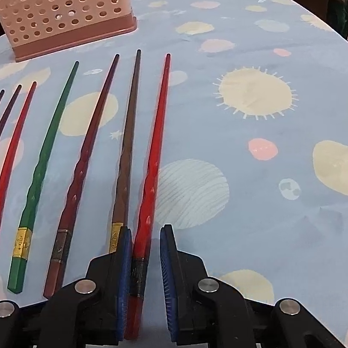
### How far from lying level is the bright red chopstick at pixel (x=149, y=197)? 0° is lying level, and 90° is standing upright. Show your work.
Ends: lower (x=129, y=339); upper (x=167, y=53)
Axis, upper to lower (right, down, forward): [-0.06, 0.79, -0.61]
Up: [-0.09, -0.61, -0.79]
Result: 0 deg

